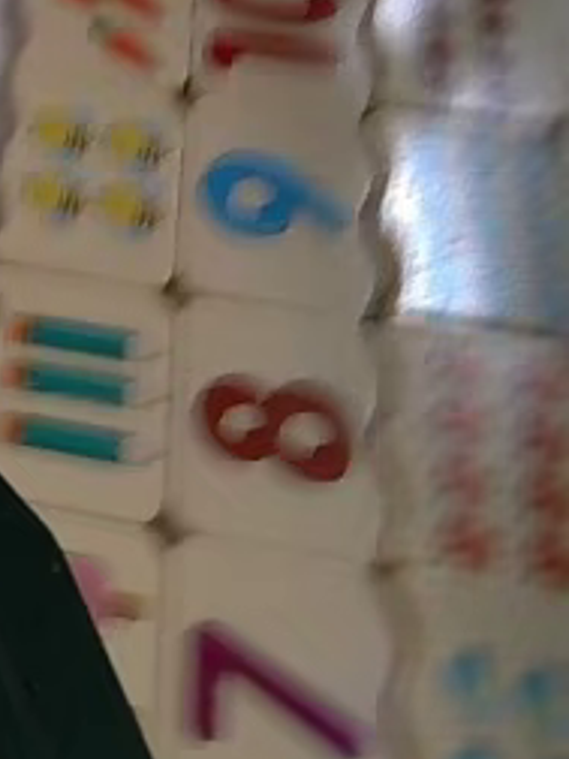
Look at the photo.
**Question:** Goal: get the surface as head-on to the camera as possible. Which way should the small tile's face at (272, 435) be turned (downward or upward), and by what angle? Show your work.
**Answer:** Normal (right, down, forward): (0.37, -0.31, -0.87)
Result: turn it 17° down

